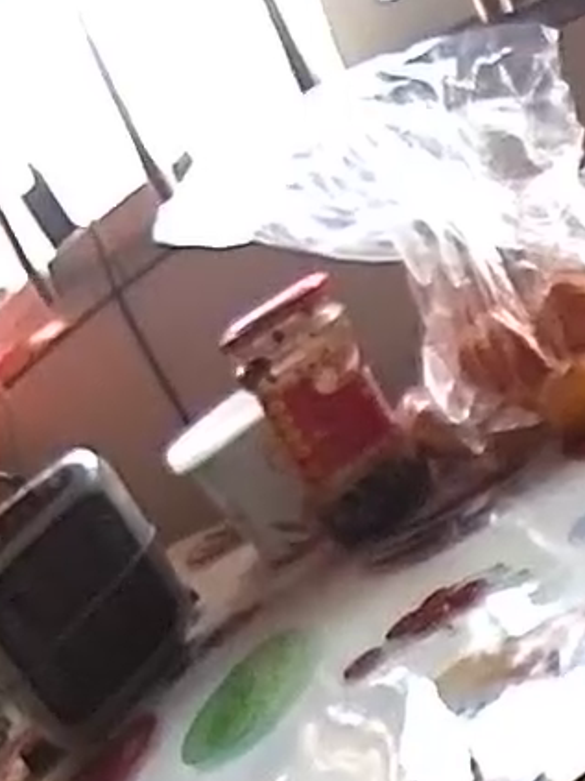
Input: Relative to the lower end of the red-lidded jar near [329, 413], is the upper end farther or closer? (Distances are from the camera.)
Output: Closer
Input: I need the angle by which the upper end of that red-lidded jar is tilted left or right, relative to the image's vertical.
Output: 27 degrees left
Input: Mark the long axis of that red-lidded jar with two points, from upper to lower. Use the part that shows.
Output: [271, 296] and [391, 530]
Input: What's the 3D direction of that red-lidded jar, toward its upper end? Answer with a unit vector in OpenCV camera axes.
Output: (-0.49, -0.86, -0.15)
